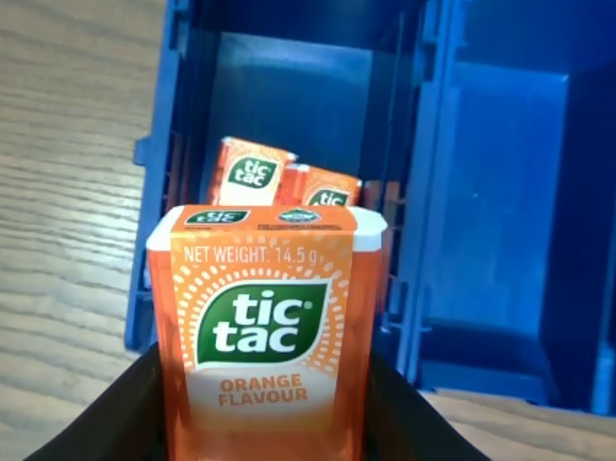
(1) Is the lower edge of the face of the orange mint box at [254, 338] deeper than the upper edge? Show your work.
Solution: Normal (right, down, forward): [0.14, 0.27, -0.95]
Result: yes
